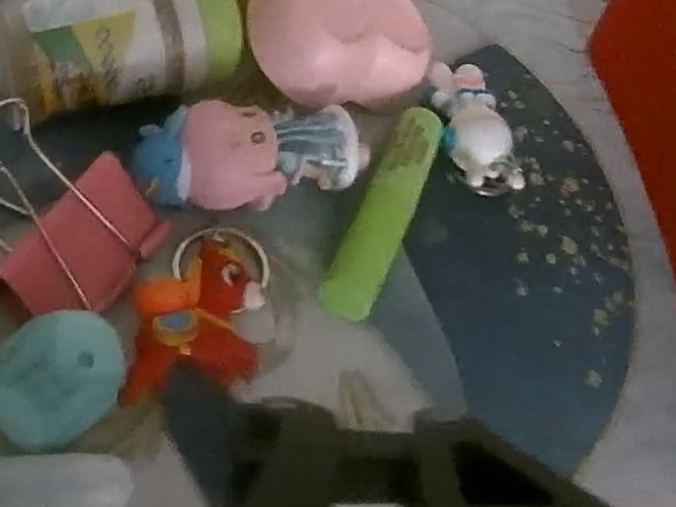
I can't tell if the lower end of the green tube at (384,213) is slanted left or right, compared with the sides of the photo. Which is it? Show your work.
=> Ends: lower (336,316); upper (427,109)
Result: Left.
